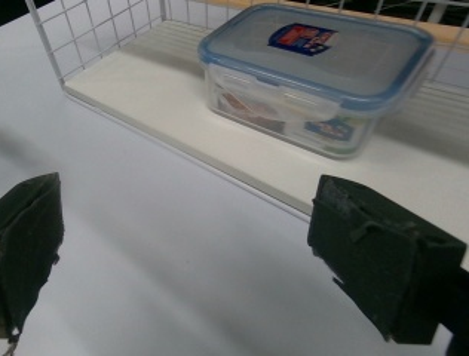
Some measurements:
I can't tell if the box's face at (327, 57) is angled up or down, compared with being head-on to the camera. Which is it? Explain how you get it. Normal (right, down, forward): x=0.05, y=-0.64, z=-0.76
Result: up
